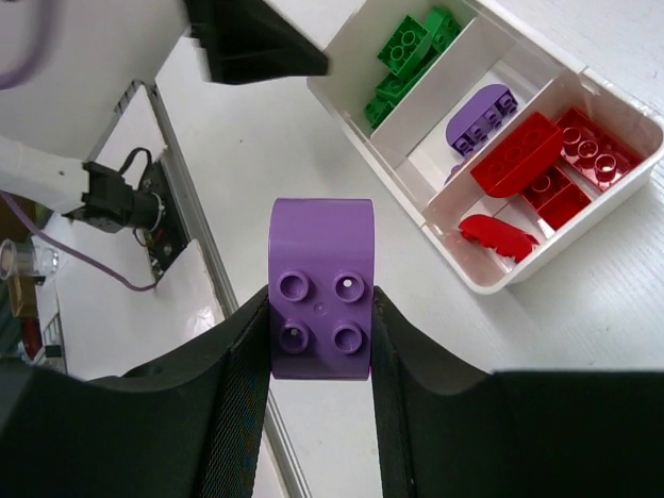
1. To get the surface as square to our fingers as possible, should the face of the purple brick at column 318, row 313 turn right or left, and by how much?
turn it right by 1 degree
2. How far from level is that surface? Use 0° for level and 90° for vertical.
45 degrees
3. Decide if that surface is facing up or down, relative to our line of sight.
down
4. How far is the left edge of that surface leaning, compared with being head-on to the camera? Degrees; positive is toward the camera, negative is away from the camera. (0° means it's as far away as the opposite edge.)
-4
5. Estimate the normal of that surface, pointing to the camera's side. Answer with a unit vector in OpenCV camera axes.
[-0.04, 0.32, -0.95]
